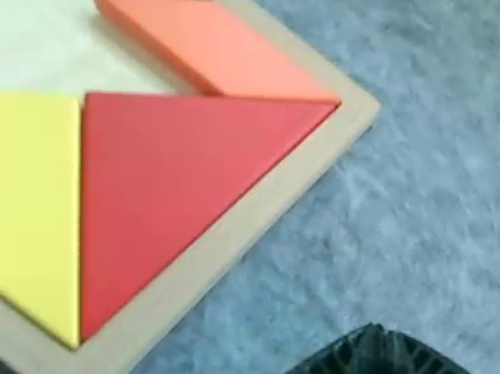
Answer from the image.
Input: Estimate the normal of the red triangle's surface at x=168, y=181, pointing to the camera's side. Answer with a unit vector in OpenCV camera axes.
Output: (0.11, -0.45, -0.88)
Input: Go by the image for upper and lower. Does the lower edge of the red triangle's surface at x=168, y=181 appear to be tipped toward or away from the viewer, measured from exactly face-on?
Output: Toward
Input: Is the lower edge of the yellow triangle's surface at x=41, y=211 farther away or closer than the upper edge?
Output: Closer
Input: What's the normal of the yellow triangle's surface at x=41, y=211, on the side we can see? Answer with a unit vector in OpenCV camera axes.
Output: (0.10, -0.46, -0.88)
